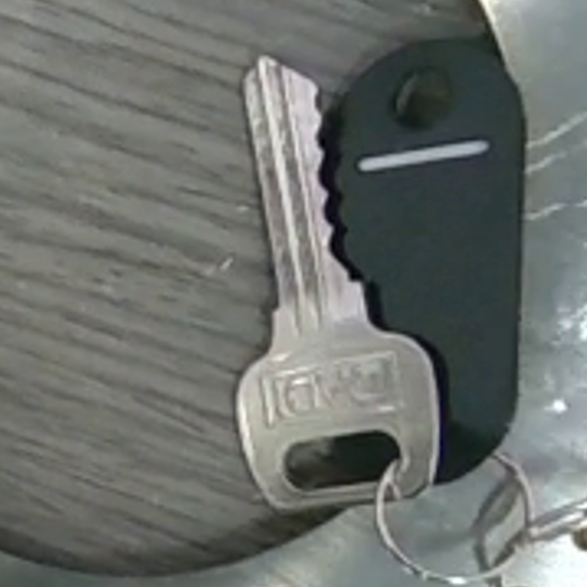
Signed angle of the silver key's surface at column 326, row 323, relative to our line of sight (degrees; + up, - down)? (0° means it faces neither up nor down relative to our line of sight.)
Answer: -5
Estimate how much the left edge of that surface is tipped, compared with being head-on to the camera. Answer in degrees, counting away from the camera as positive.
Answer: 8
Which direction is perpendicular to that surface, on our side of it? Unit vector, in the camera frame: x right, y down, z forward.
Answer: (-0.17, 0.07, -0.98)
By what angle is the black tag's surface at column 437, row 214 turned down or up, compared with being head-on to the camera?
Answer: Up by 5°.
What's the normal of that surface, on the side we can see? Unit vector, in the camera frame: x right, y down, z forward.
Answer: (0.03, -0.03, -1.00)
